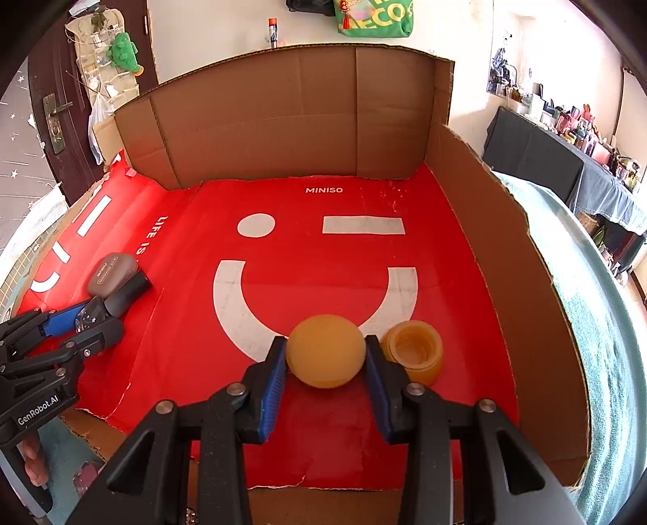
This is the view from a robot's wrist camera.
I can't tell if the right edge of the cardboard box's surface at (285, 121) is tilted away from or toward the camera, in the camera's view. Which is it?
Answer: Toward the camera
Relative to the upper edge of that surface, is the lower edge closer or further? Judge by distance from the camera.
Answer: Further
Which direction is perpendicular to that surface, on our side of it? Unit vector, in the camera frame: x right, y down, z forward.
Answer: [-0.09, 0.73, -0.68]
